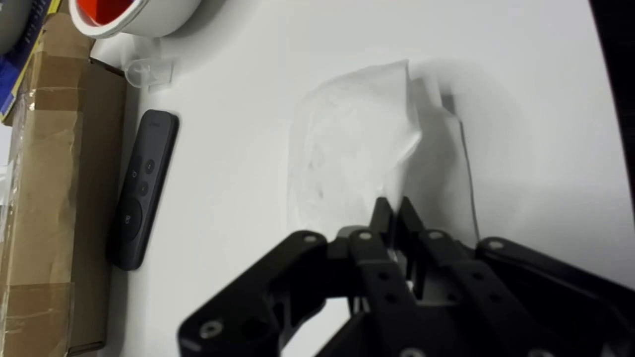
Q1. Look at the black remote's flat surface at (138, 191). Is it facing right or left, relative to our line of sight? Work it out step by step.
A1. Normal (right, down, forward): [-0.51, -0.16, -0.85]
Result: left

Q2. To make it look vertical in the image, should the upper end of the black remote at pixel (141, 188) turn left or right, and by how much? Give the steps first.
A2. Ends: upper (162, 111); lower (120, 269)
Result: turn it left by 15°

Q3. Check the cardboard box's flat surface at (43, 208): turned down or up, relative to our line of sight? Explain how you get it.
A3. Normal (right, down, forward): [0.24, -0.20, -0.95]
Result: up

